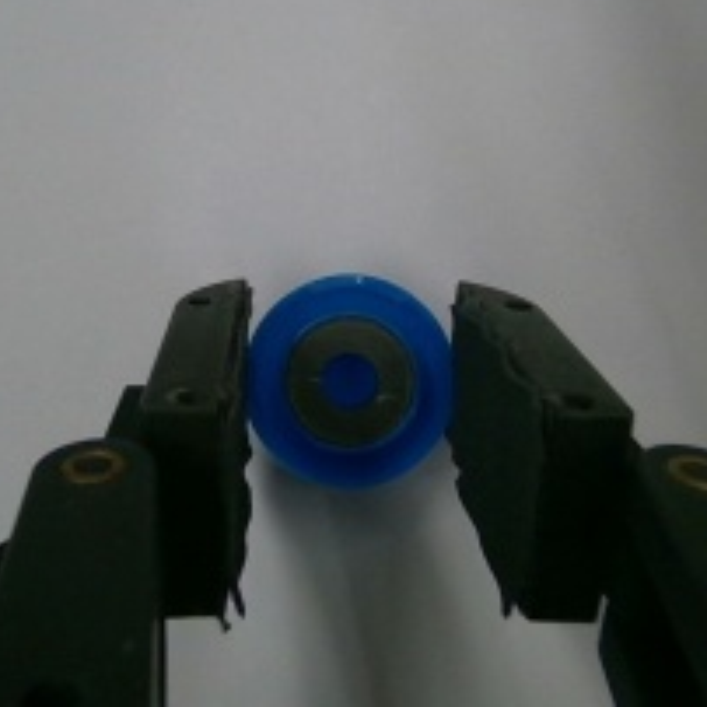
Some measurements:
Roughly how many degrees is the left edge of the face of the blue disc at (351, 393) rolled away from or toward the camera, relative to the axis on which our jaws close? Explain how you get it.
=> Normal (right, down, forward): (0.14, -0.03, -0.99)
Line between the fingertips: (0.99, 0.00, 0.11)
Result: 2° toward the camera.
